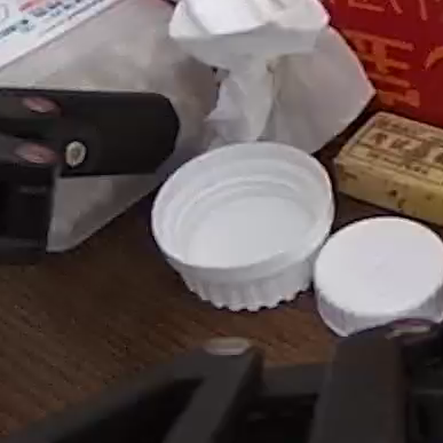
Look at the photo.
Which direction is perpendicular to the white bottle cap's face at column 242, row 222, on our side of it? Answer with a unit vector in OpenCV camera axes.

[-0.22, -0.65, -0.72]

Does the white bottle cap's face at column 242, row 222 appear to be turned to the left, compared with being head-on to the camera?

Yes.

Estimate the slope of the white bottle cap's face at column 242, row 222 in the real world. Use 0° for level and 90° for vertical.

6 degrees.

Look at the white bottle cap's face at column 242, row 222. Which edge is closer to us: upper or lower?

Lower.

